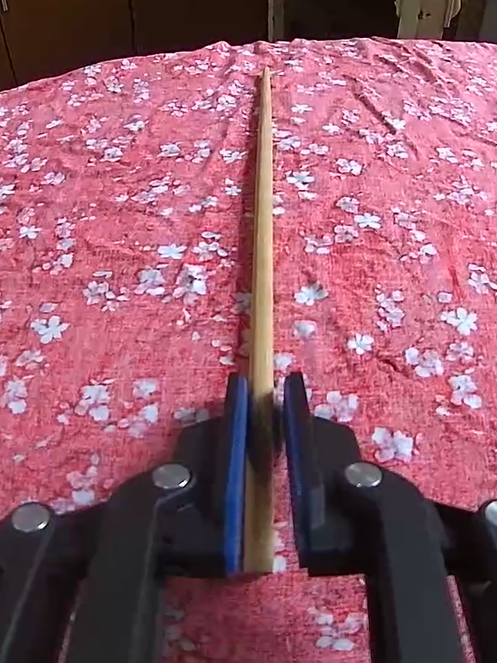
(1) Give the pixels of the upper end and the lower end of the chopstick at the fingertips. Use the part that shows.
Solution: [266, 68] and [259, 572]
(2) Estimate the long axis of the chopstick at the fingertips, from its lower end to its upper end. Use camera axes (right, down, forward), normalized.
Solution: (0.03, -0.84, 0.55)
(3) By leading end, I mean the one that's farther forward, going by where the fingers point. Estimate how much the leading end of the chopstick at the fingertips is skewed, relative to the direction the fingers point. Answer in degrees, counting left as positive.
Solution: -1
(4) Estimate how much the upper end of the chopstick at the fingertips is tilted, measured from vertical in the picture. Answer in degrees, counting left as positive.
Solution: -1
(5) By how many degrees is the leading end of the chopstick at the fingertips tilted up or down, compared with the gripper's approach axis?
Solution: 35° up.
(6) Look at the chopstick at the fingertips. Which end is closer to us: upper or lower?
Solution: Lower.
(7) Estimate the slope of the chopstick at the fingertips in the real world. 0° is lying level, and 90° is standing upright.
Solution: 0°.
